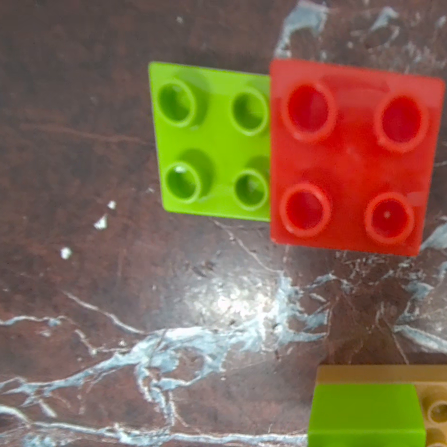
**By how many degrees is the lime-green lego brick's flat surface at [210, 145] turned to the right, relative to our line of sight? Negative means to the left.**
-24

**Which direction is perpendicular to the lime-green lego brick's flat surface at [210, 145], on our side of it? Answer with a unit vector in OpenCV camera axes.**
x=-0.38, y=0.20, z=-0.90

